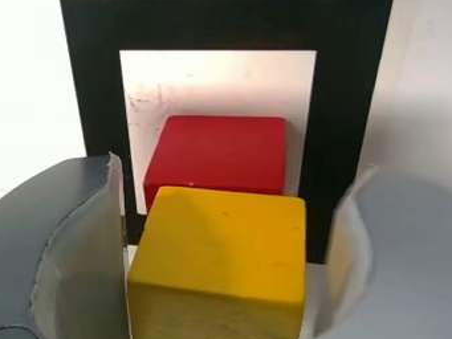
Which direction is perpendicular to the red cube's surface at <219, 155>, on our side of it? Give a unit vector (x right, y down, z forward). [0.01, -0.82, -0.57]
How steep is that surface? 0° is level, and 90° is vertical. 90 degrees
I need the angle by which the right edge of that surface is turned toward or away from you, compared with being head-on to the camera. 0 degrees
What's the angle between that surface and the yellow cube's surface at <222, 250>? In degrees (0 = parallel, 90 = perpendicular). 4 degrees
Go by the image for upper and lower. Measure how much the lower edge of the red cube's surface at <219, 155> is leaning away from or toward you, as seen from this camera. toward by 57 degrees
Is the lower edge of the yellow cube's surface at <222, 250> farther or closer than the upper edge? closer
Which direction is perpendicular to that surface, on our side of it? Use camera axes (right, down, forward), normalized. [0.01, -0.78, -0.62]
